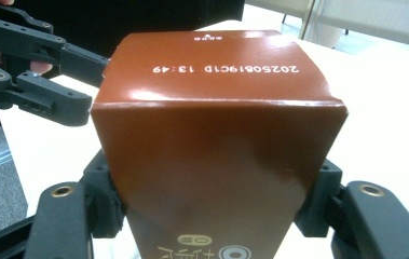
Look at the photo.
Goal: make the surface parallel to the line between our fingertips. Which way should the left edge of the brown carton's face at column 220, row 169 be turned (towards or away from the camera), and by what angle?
Turn it 1° towards the camera
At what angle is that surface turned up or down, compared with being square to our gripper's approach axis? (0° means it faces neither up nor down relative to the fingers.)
20° down
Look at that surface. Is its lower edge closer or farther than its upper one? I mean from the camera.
Farther
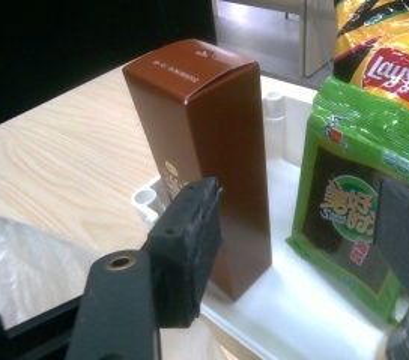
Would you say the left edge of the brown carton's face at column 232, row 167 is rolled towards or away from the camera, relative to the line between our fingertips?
Towards
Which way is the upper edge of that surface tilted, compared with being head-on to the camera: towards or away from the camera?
Towards
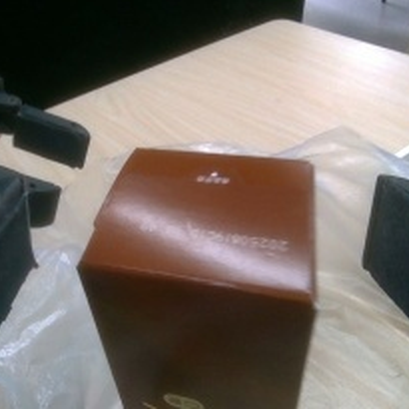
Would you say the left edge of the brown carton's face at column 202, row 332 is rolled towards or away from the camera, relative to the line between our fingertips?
Away
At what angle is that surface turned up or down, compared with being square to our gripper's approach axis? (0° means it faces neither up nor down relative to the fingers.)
20° down
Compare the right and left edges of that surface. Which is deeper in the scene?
Left
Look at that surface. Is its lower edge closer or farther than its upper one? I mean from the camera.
Farther
